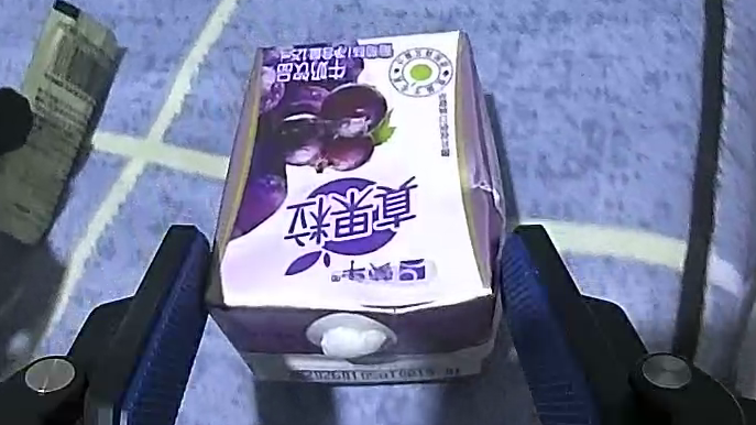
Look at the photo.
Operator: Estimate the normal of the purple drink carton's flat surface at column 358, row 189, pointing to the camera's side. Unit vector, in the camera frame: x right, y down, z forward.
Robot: x=-0.09, y=-0.55, z=-0.83
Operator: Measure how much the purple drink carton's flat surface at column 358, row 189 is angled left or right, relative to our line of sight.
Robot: Left by 8 degrees
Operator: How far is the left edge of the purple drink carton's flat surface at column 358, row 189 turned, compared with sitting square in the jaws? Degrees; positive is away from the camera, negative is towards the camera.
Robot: 7
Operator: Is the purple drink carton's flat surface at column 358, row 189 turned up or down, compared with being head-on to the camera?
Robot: Up
